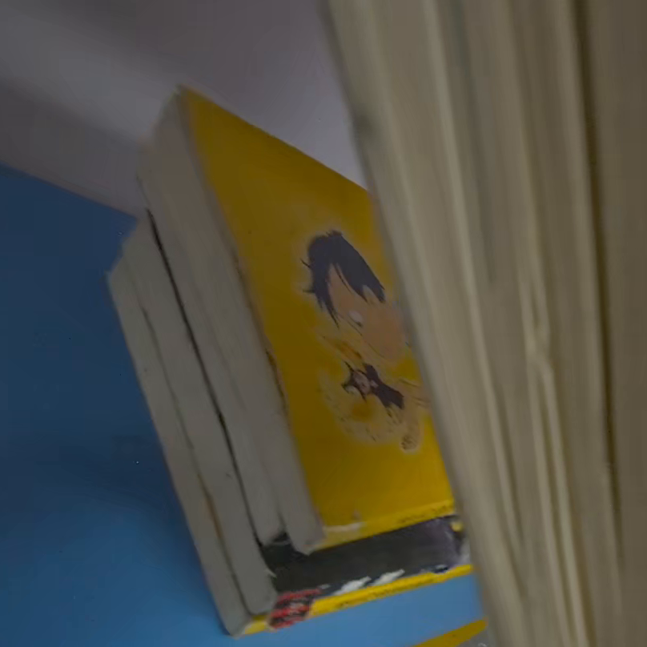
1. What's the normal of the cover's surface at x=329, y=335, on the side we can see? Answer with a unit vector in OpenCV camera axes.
(0.66, -0.45, -0.60)
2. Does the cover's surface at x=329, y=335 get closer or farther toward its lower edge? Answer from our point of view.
Closer.
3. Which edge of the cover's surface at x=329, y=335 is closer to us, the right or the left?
Left.
